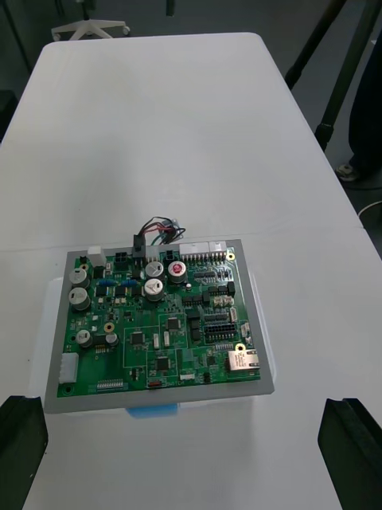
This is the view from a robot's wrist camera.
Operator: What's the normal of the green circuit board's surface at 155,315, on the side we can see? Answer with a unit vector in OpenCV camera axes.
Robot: x=-0.01, y=-0.56, z=-0.83
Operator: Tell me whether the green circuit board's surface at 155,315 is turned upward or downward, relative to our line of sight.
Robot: up
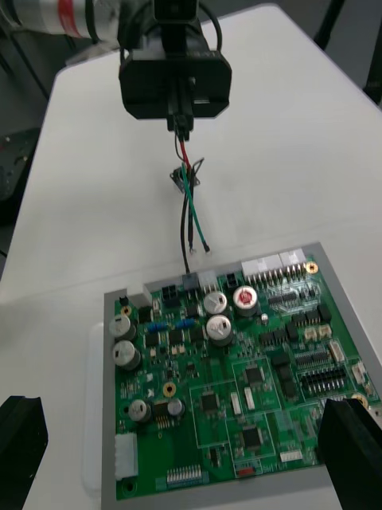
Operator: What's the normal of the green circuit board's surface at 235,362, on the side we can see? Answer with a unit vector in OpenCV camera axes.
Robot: x=-0.22, y=-0.55, z=-0.81
